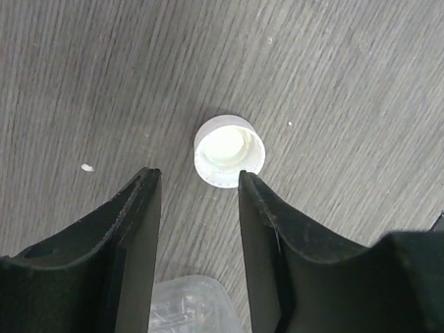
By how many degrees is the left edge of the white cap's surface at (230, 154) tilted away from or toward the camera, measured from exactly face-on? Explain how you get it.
Normal (right, down, forward): x=0.11, y=0.34, z=-0.93
Result: toward the camera by 8°
